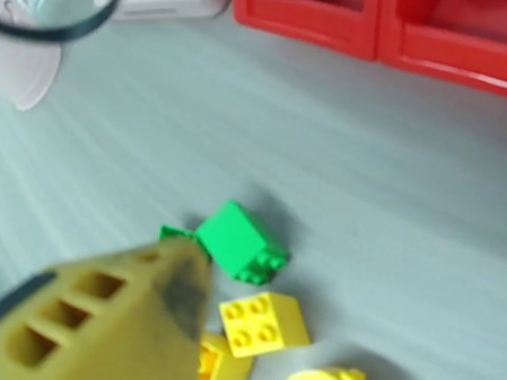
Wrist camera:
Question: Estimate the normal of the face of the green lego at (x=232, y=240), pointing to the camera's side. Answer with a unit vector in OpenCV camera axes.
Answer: (-0.46, -0.29, -0.84)

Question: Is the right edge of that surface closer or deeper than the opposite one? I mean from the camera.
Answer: closer

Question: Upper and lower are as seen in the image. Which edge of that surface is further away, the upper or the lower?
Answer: the upper edge

